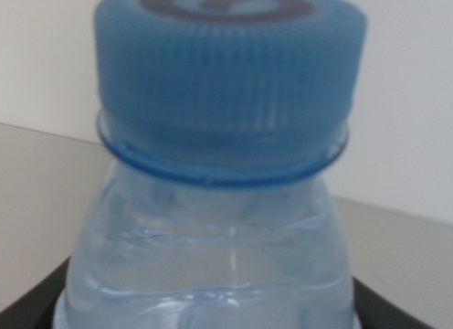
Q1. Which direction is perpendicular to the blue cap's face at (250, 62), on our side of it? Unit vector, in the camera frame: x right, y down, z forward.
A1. [-0.15, 0.41, -0.90]

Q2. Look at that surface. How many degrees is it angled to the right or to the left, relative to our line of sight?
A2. 5 deg to the left

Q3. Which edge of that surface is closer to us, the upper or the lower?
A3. The upper edge

